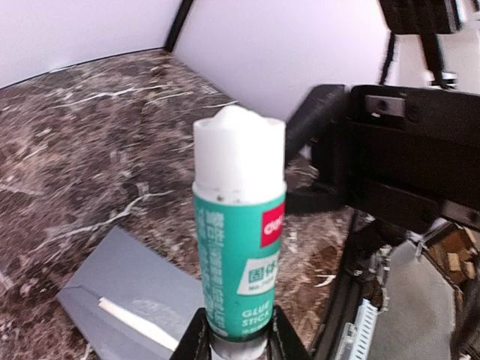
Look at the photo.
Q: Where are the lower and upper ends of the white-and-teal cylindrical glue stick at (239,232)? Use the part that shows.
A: (239,359) and (238,106)
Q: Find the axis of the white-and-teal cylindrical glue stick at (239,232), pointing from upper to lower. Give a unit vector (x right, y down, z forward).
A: x=0.01, y=0.94, z=0.33
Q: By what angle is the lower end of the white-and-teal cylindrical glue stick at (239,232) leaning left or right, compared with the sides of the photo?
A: 0 degrees
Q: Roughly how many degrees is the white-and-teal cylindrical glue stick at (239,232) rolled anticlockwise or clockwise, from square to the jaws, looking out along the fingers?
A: 0 degrees
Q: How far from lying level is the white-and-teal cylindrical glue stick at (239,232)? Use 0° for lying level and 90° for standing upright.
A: 52 degrees
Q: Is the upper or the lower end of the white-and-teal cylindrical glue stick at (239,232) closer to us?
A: upper
